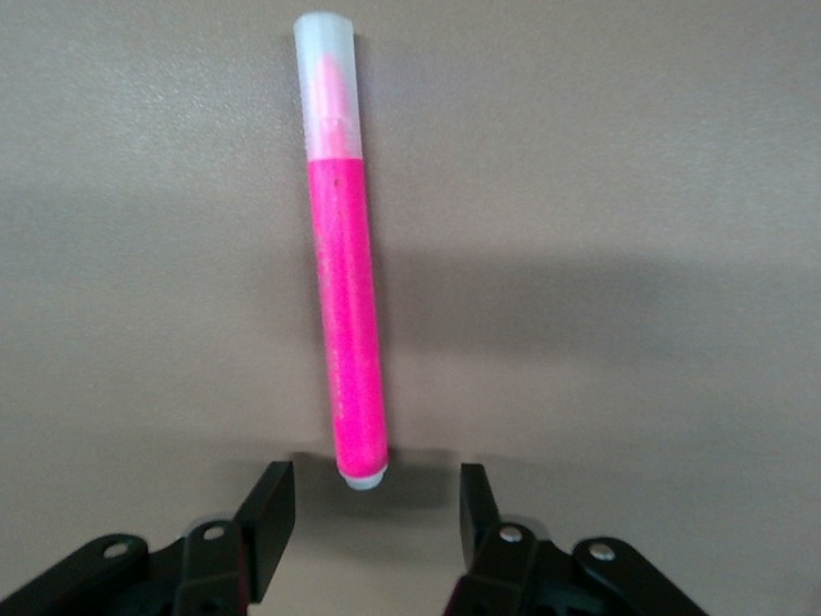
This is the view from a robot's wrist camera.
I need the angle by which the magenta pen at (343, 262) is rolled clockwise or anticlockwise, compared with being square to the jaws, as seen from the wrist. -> 3° anticlockwise
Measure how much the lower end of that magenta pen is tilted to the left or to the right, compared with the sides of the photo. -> 5° right
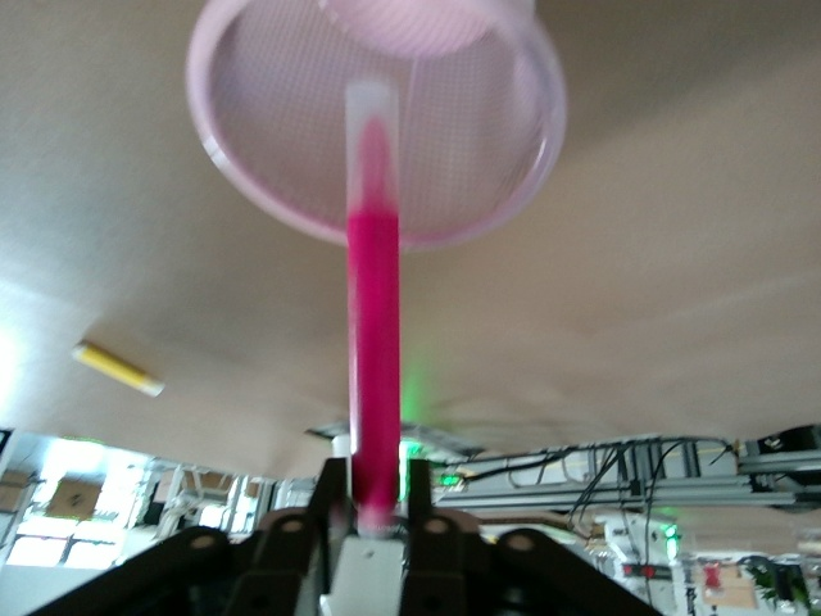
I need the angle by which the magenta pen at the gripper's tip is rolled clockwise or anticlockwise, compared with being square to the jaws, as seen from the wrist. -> 0°
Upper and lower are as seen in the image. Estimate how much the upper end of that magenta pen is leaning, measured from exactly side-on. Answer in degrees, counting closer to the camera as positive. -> 3
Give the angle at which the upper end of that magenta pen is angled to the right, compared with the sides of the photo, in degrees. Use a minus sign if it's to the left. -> 0
